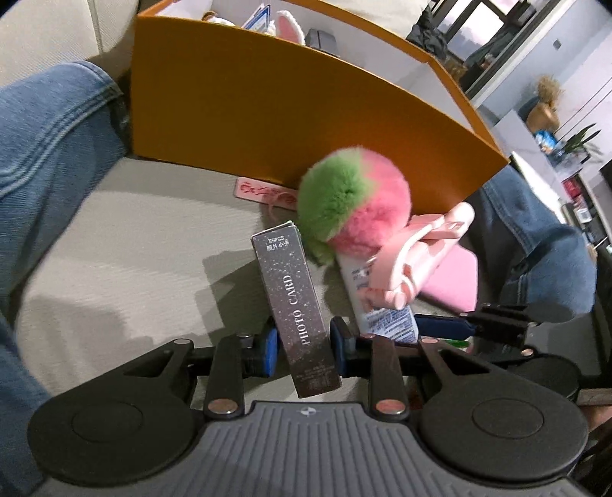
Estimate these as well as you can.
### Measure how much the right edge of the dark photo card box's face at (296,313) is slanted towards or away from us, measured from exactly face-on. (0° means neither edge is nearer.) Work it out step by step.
Normal (right, down, forward): [-0.01, -0.18, -0.98]
Result: 2 degrees towards us

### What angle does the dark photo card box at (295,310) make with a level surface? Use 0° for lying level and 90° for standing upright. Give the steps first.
Ends: upper (274,225); lower (319,394)
Axis, lower to upper (right, down, forward): [-0.26, -0.95, 0.19]
Up: [0.37, -0.43, -0.83]
Result: 9 degrees

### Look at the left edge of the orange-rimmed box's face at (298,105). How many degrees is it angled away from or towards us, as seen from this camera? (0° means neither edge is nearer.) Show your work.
Normal (right, down, forward): [0.00, 0.87, -0.49]
Result: 1 degree away from us

